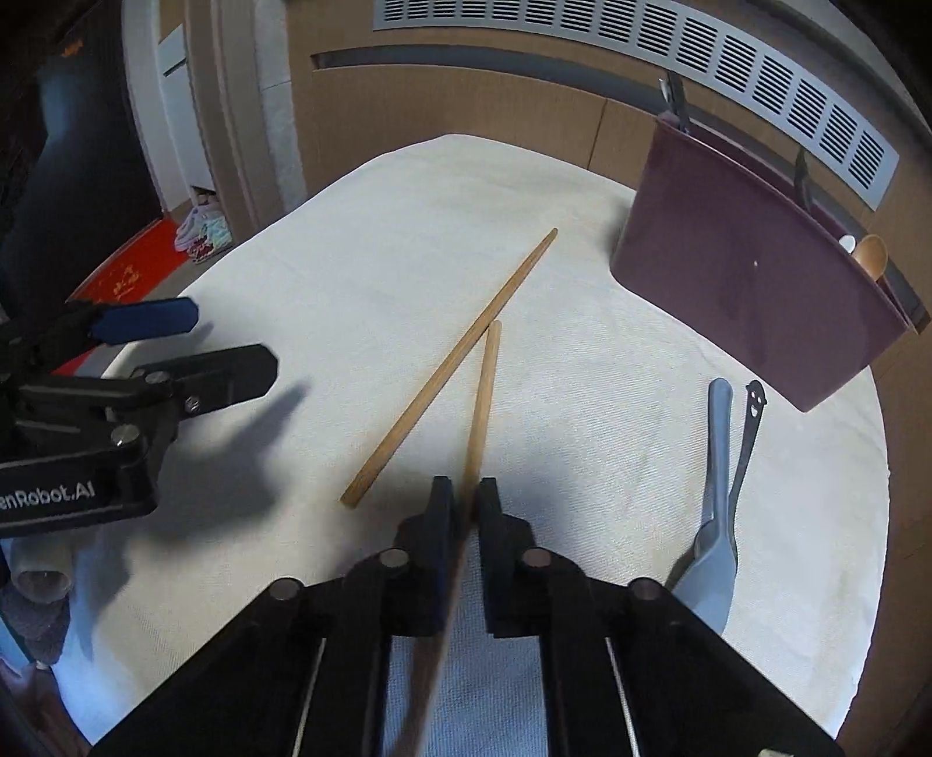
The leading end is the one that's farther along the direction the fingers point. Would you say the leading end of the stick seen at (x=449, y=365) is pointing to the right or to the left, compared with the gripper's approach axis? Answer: right
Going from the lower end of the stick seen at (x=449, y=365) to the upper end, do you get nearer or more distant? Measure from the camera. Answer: more distant
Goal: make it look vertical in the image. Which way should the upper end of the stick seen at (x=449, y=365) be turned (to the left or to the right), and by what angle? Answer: turn it 37 degrees left
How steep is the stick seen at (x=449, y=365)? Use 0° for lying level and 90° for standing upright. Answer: 1 degree
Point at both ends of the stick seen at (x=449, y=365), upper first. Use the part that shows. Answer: (x=556, y=229) and (x=346, y=505)
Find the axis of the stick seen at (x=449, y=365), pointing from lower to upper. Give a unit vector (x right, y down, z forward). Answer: x=0.50, y=-0.70, z=0.51
